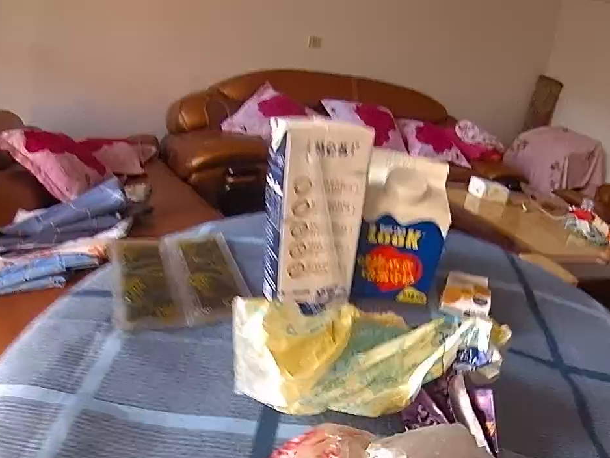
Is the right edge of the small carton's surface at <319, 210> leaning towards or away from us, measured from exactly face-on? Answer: Away
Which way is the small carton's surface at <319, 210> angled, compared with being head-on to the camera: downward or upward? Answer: Down
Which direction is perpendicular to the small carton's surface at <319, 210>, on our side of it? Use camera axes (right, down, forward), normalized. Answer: (0.30, 0.34, -0.89)
